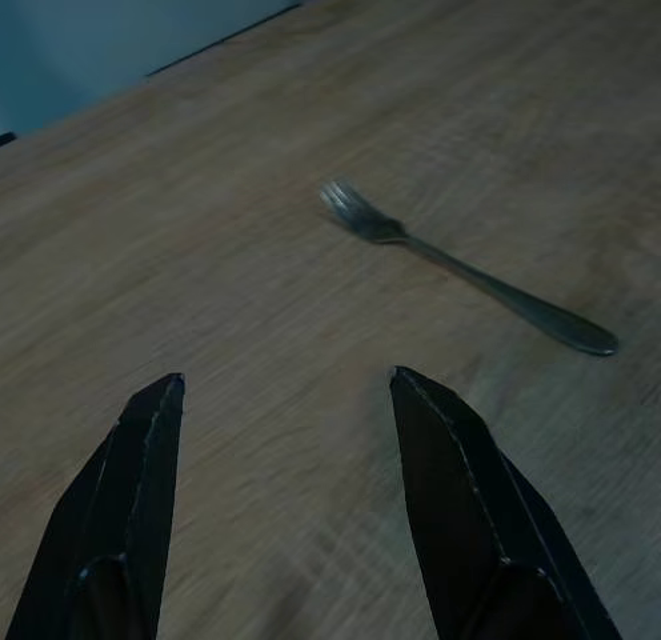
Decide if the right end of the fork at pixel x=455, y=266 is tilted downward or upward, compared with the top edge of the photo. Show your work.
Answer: Ends: right x=615, y=351; left x=318, y=194
Result: Down.
